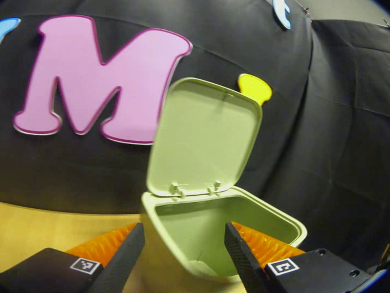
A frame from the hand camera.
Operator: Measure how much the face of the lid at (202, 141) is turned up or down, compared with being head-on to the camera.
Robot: down by 17°
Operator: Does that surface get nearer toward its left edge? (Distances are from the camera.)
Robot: yes
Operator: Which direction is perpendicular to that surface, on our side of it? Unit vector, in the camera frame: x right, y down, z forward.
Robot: (0.48, 0.27, -0.83)
